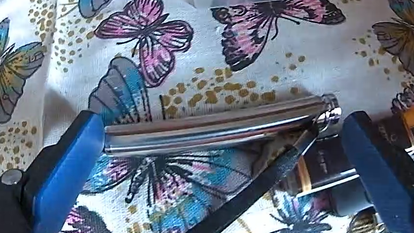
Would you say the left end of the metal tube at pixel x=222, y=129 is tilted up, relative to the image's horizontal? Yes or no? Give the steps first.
Ends: left x=103, y=144; right x=339, y=103
Result: no
